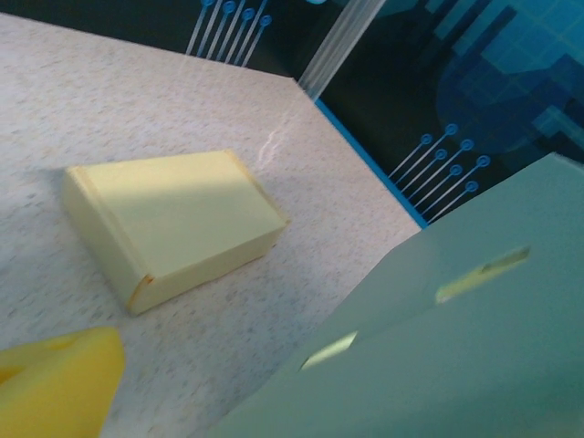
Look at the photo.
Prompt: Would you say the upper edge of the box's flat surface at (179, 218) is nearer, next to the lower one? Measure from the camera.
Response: no

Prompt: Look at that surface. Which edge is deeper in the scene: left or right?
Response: right

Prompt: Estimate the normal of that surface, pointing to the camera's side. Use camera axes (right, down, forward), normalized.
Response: x=0.51, y=-0.62, z=-0.59

